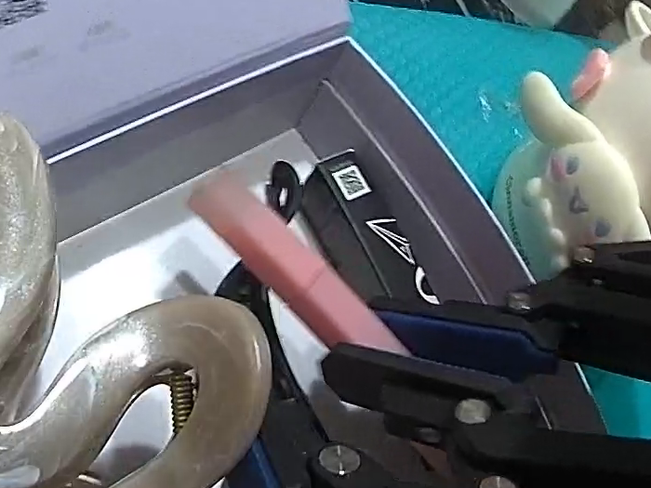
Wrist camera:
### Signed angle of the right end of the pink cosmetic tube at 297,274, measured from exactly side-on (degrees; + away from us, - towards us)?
2

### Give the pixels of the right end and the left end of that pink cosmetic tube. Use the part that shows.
391,369 and 200,180

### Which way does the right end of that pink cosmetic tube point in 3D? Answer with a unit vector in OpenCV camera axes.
x=0.73, y=0.68, z=0.04

